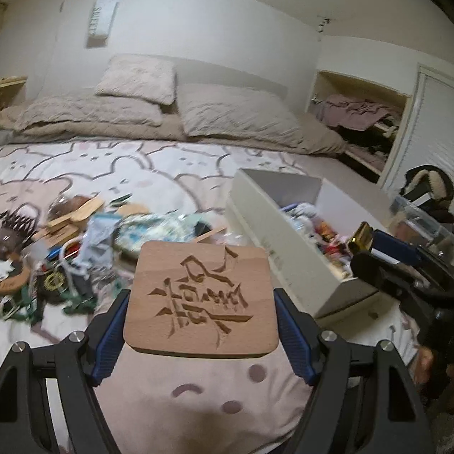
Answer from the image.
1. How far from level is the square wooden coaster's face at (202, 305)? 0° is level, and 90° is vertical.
11 deg
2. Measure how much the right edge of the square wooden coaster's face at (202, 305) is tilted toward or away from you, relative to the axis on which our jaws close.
3 deg away
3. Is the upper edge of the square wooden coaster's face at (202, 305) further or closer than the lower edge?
further
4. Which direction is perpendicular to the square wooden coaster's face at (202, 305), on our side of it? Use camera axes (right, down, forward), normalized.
[0.16, -0.67, -0.72]
